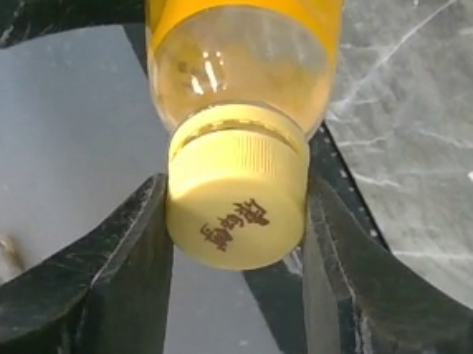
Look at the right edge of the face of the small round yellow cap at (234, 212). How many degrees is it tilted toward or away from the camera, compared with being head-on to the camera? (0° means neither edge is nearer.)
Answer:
4° toward the camera.
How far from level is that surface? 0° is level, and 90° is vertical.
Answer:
39°.
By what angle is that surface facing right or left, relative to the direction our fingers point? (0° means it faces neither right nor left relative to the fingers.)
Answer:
1° left.
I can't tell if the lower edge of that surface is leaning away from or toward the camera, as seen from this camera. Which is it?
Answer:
Away from the camera.
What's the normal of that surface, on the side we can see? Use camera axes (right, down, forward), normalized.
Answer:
[-0.06, 0.60, -0.80]
